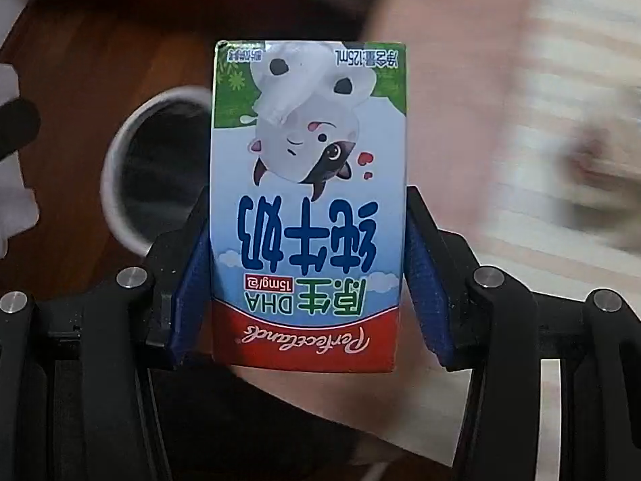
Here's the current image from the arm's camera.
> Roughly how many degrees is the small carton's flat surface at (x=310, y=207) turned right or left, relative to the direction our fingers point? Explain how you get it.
Normal (right, down, forward): [0.02, 0.20, -0.98]
Fingers: [-0.03, -0.58, 0.81]
Result: left by 1 degree
